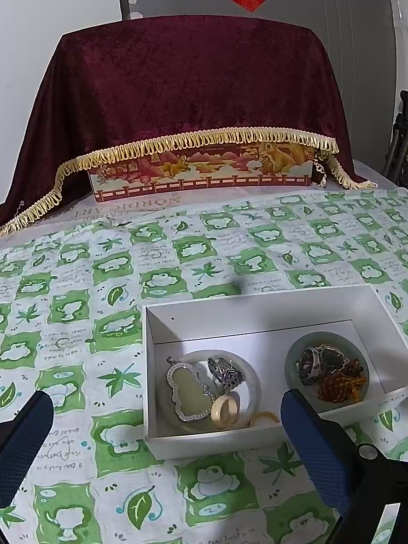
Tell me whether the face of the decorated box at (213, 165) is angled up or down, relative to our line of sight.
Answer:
down
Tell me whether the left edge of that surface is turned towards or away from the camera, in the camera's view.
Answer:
towards
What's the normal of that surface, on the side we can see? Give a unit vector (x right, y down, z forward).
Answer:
x=0.15, y=0.65, z=-0.75
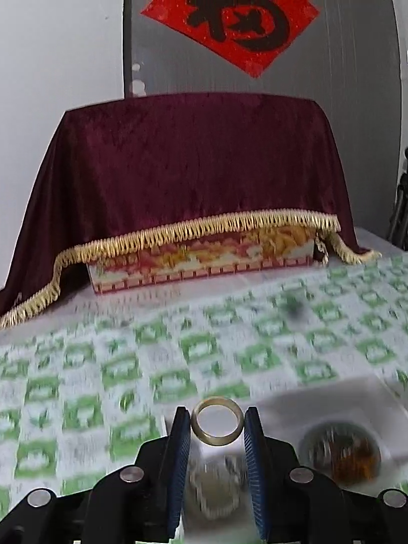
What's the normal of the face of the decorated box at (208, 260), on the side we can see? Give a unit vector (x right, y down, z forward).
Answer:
x=0.19, y=0.42, z=-0.89
